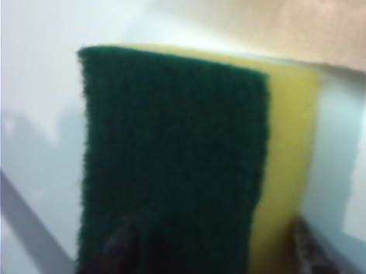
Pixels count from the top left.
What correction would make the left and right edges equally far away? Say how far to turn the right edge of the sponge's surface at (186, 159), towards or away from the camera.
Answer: turn it away from the camera by 40°
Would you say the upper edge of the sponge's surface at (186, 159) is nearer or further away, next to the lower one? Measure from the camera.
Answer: nearer
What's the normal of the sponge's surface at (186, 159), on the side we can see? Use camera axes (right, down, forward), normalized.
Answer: (-0.64, 0.17, -0.75)
